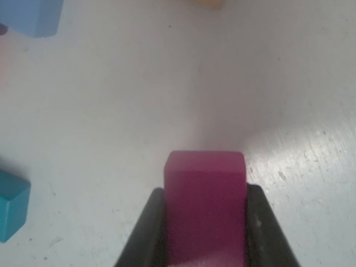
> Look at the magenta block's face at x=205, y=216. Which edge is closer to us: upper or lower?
upper
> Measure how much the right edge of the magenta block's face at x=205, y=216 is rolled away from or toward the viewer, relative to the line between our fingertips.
toward by 4 deg
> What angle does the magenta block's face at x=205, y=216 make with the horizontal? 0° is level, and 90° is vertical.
13 deg
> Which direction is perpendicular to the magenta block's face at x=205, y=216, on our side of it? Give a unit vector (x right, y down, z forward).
x=-0.08, y=0.29, z=-0.95
